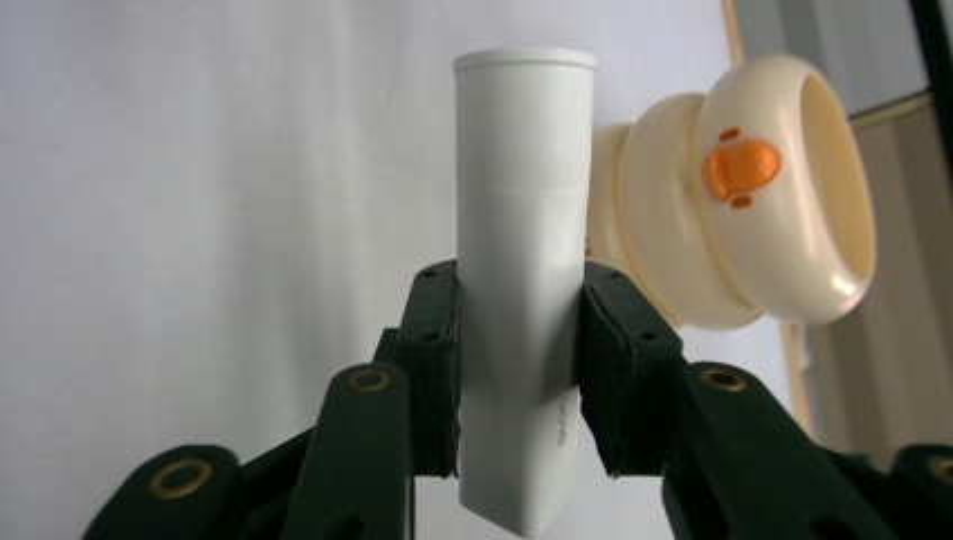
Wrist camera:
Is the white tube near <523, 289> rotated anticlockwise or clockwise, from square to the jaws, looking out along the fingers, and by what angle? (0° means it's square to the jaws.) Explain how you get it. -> Ends: upper <524, 49>; lower <521, 536>
Axis, lower to upper (right, down, forward): [-0.02, -0.98, -0.21]
Fingers: [-0.01, -0.30, 0.96]
Result: Anticlockwise by 1 deg
